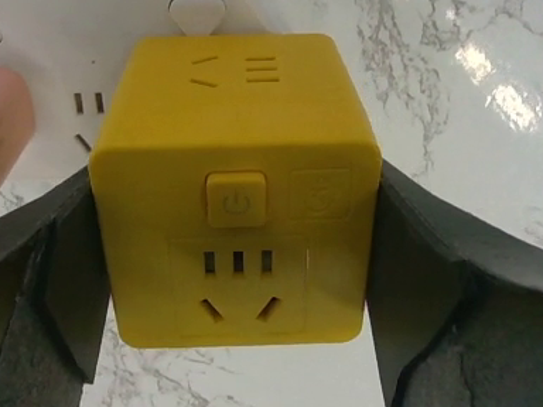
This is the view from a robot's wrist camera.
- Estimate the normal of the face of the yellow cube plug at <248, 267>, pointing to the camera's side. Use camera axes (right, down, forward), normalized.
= [0.07, 0.57, -0.82]
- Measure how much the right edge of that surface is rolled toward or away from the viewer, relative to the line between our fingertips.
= 1 deg away from the viewer.
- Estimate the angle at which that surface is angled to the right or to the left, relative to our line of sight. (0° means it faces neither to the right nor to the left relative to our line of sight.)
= 2 deg to the right.
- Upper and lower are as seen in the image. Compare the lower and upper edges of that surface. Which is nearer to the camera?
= The upper edge.
